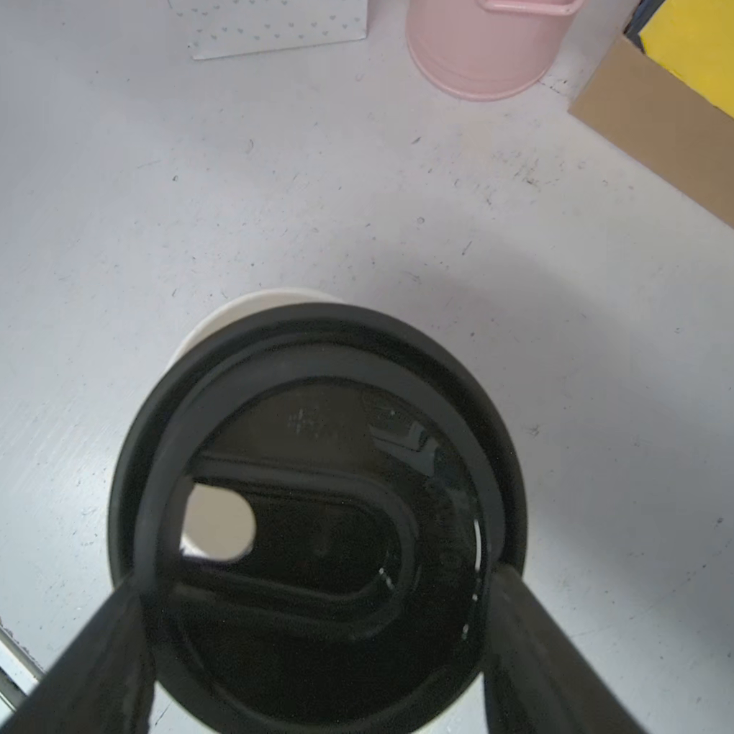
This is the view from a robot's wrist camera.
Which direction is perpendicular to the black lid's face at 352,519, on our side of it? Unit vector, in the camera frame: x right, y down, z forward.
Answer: [0.13, 0.00, -0.99]
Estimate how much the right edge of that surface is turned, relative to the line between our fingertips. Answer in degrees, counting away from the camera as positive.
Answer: -1
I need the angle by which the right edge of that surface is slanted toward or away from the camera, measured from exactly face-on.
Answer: 6 deg away from the camera
